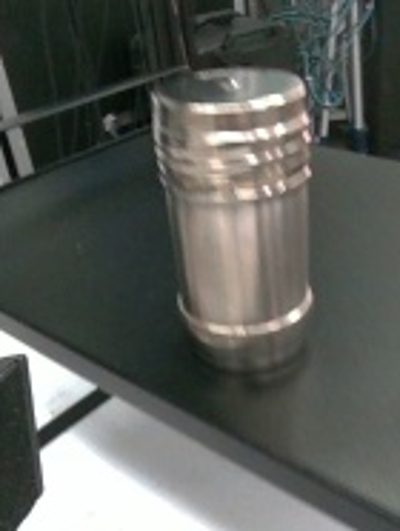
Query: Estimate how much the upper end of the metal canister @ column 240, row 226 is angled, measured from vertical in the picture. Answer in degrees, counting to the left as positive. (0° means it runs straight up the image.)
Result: 3
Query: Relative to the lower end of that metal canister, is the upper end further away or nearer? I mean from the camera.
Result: nearer
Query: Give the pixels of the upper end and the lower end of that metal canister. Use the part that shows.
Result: column 230, row 67 and column 248, row 373
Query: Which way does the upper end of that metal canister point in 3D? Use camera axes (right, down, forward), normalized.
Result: (-0.09, -0.88, -0.47)
